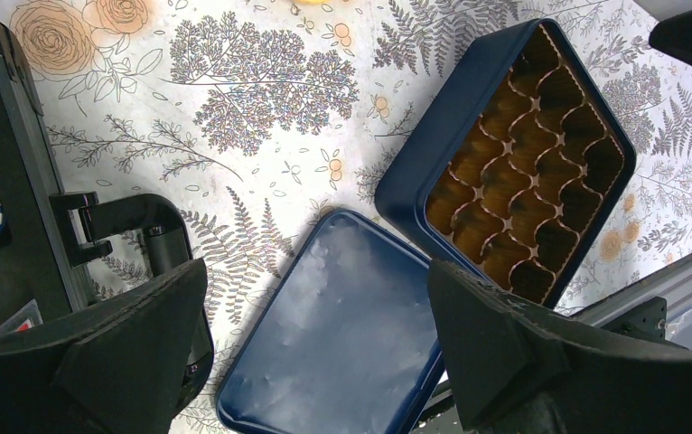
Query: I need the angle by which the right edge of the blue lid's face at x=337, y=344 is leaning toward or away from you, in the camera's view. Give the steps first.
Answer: Normal (right, down, forward): [0.45, 0.16, -0.88]
Result: 29° away
